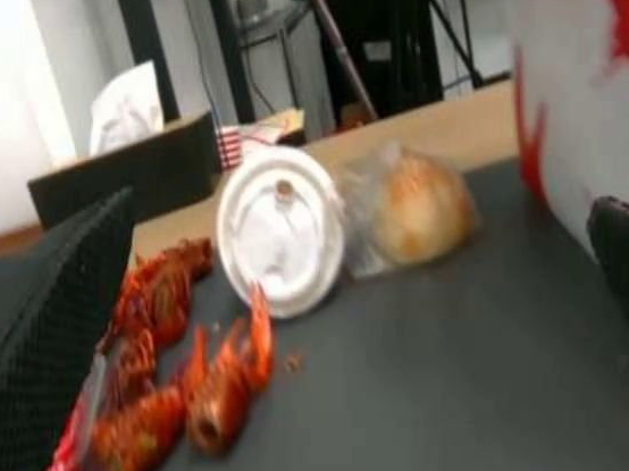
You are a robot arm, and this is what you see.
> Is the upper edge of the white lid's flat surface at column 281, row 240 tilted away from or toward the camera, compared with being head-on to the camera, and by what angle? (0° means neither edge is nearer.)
Toward the camera by 8 degrees.
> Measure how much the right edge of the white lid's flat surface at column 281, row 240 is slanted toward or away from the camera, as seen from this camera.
Toward the camera by 7 degrees.
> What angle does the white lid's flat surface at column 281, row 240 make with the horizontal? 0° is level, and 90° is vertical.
77 degrees.
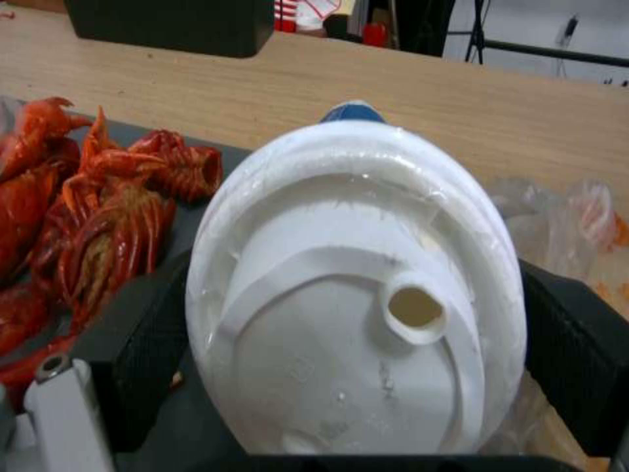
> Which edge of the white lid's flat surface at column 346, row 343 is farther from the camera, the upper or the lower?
The lower edge.
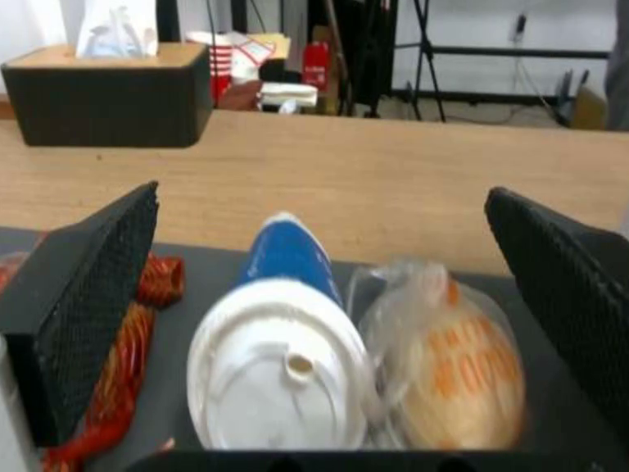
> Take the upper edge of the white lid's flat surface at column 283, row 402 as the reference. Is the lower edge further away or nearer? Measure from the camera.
Further away.
